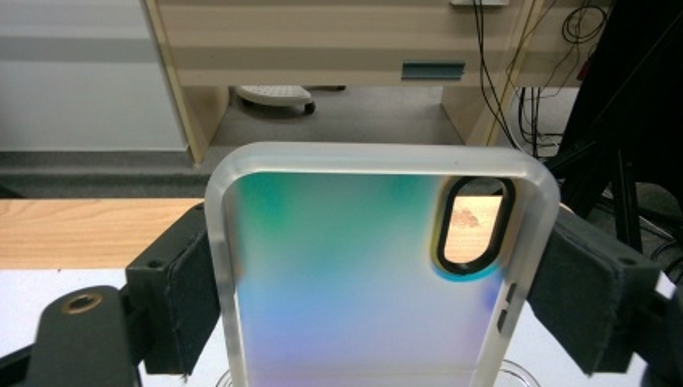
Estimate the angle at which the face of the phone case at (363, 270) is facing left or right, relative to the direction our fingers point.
right by 3 degrees
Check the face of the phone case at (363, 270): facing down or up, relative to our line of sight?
down
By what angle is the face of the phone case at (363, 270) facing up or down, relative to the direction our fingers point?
down by 8 degrees
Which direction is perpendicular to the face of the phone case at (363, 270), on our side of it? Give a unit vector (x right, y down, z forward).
[0.05, 0.44, -0.90]
